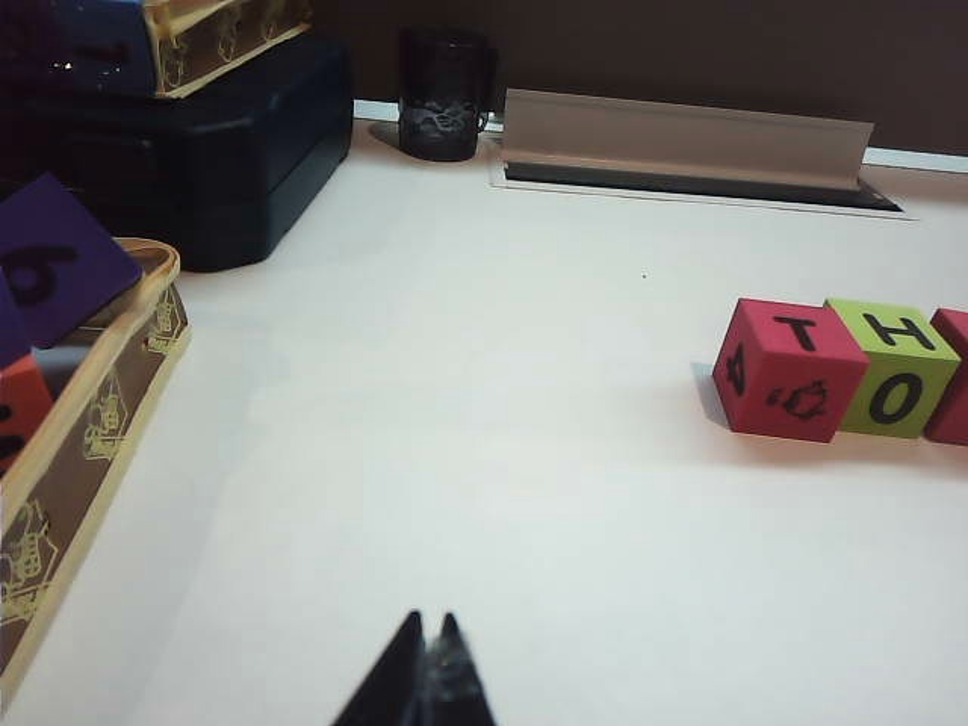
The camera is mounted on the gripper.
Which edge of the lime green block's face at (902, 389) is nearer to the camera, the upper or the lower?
the upper edge

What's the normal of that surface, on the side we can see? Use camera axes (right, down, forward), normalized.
x=-0.06, y=0.56, z=-0.83

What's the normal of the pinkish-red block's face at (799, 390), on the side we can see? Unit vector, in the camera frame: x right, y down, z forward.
x=-0.09, y=0.55, z=-0.83

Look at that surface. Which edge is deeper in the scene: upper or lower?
the lower edge

